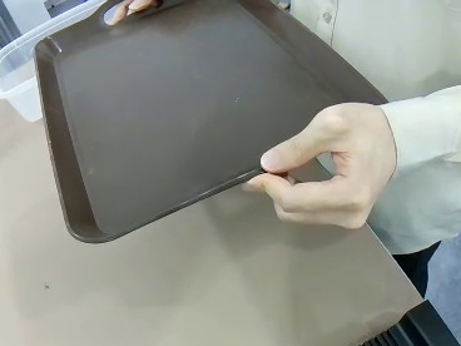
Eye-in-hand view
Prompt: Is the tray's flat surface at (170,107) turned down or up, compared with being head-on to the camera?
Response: up

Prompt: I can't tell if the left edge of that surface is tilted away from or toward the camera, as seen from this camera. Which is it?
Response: away

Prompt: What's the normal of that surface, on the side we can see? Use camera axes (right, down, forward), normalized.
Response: (-0.13, -0.62, -0.77)

